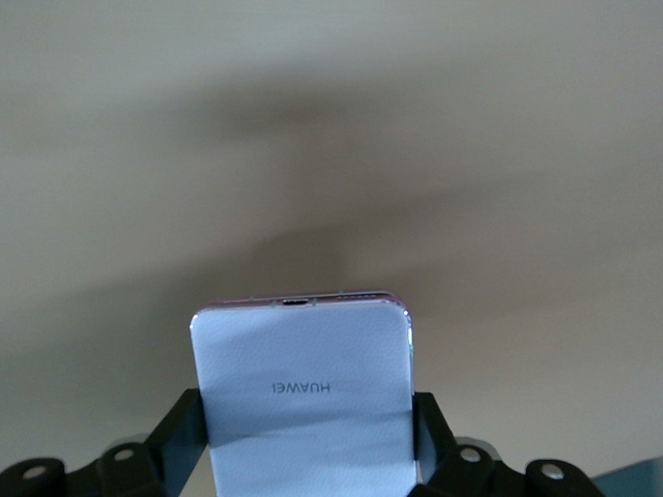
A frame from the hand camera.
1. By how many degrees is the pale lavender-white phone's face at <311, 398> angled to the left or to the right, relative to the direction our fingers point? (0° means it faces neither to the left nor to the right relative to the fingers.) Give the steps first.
Normal (right, down, forward): (-0.07, 0.17, -0.98)
Fingers: (0.01, -0.08, 1.00)
Result: To the left by 4°.
